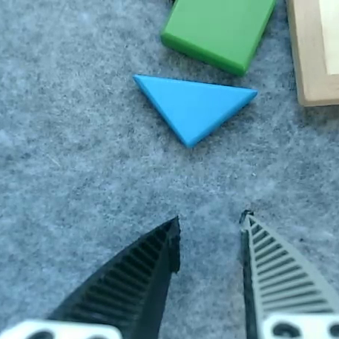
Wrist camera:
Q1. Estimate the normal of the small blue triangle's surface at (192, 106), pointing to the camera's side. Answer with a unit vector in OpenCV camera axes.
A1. [-0.06, -0.09, -0.99]

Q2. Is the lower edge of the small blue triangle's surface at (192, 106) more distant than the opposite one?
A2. Nope.

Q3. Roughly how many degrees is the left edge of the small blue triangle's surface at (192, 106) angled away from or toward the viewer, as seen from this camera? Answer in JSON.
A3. {"direction": "none", "degrees": 0}

